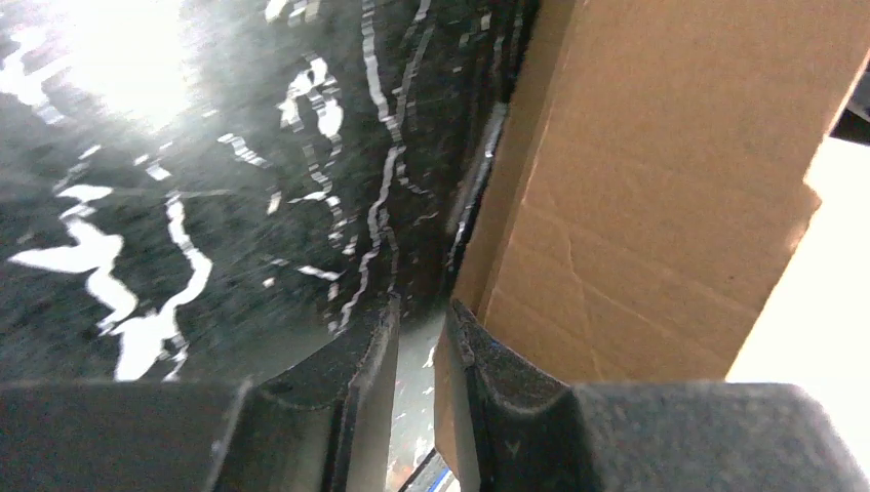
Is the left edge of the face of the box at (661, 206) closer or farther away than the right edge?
farther away
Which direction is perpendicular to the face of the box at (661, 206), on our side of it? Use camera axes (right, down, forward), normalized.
x=-0.62, y=0.16, z=-0.77
